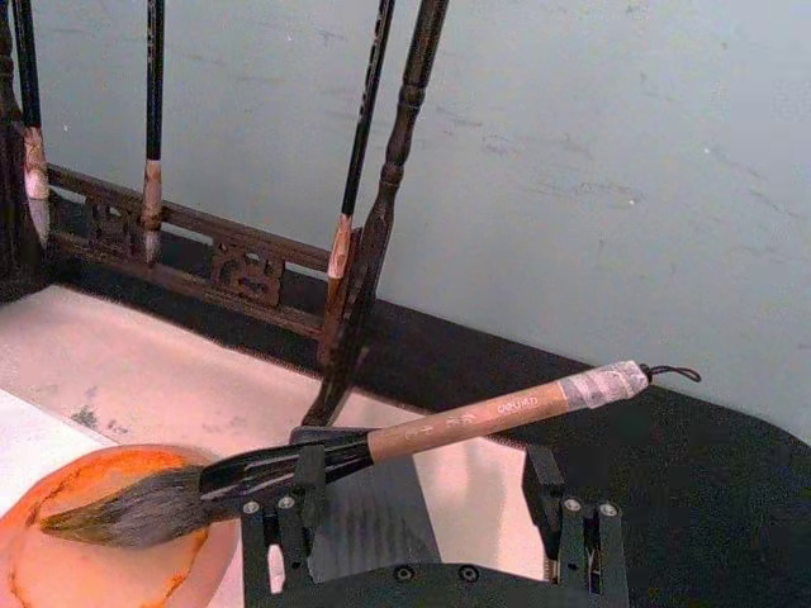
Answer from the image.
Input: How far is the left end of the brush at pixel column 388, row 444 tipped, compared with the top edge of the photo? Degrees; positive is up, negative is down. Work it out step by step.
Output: Ends: left column 41, row 537; right column 693, row 361
Result: -15
